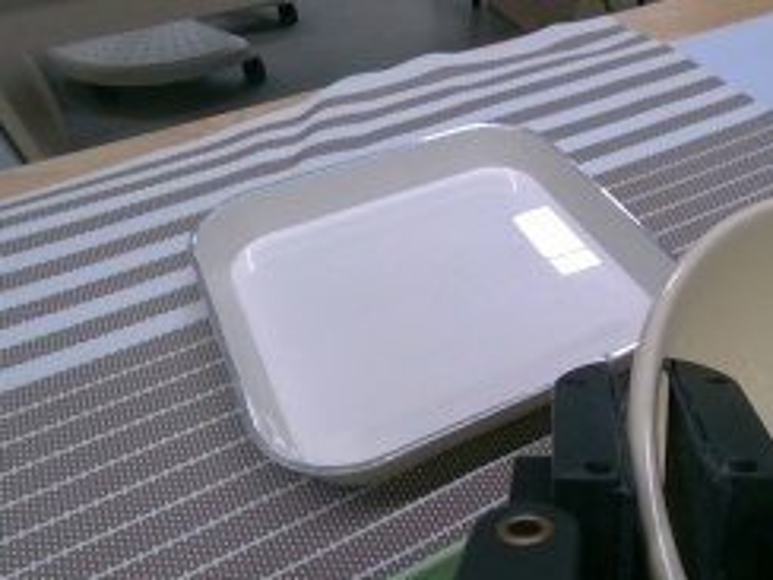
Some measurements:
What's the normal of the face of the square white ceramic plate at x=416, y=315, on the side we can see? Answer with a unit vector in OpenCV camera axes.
[-0.18, -0.74, -0.64]
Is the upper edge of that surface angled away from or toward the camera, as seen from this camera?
Away.
